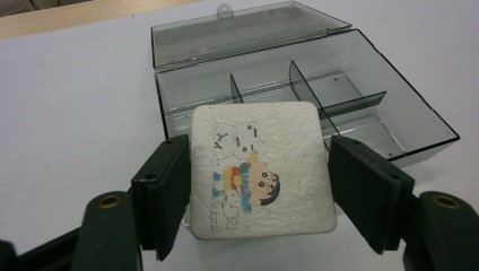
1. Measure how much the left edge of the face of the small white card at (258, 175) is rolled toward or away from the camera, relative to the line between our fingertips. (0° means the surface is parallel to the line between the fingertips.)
toward by 1 degree
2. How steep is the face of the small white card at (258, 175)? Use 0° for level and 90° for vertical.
16 degrees
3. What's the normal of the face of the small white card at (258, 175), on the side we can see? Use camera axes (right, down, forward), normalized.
[0.02, -0.28, -0.96]
